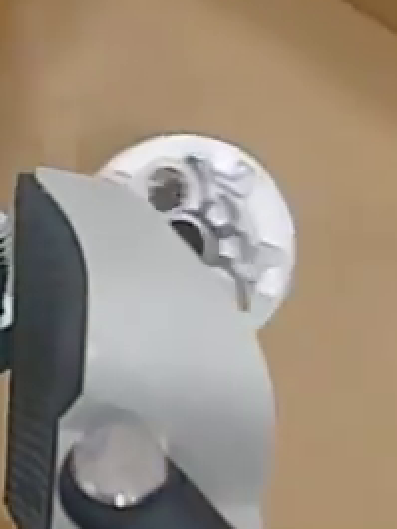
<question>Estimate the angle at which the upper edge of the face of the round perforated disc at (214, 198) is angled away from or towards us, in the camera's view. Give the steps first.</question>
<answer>Normal (right, down, forward): x=-0.03, y=-0.05, z=-1.00
Result: 7 deg away</answer>
